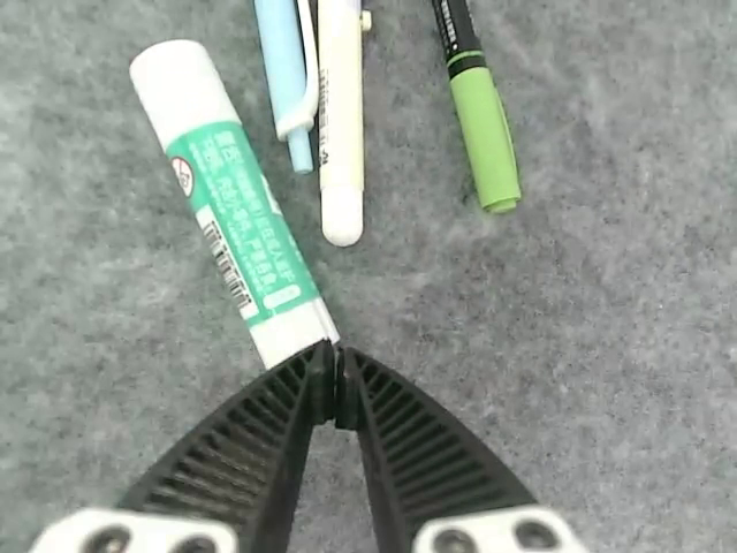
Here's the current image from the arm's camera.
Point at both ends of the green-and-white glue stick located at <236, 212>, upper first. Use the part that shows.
<156, 44> and <304, 357>

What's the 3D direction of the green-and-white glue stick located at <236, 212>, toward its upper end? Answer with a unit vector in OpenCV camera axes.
[-0.43, -0.90, 0.03]

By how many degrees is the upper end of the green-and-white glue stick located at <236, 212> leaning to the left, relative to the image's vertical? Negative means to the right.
25

